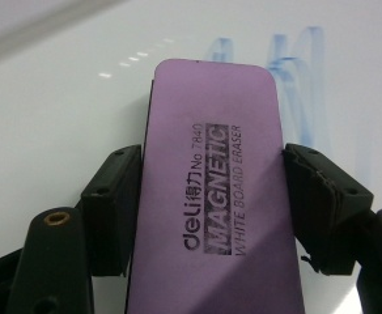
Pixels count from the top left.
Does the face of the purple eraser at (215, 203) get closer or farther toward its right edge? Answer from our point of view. farther
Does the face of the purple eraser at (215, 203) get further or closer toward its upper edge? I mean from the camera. further
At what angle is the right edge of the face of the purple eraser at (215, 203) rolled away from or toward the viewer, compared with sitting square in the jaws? 3° away
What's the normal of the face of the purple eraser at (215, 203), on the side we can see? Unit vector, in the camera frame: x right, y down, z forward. [0.08, -0.42, -0.90]
